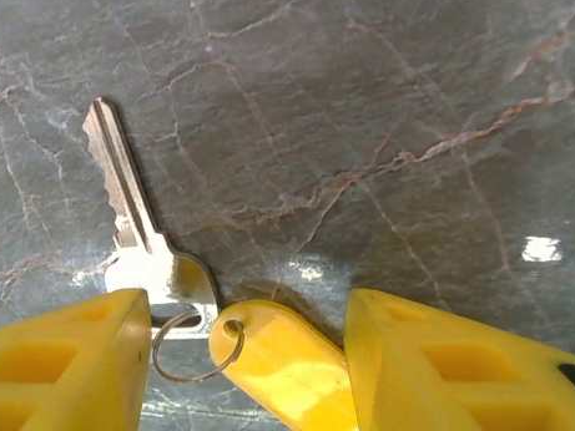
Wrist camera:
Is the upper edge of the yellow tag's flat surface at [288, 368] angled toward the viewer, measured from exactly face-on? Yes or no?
Yes
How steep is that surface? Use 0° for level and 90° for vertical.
4 deg
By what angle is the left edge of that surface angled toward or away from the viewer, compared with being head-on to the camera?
Away from the viewer by 12 deg
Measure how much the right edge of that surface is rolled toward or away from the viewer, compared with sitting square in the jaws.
Toward the viewer by 13 deg
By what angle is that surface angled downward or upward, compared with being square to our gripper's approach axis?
Upward by 11 deg
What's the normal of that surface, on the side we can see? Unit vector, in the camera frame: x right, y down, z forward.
(-0.14, 0.42, -0.90)
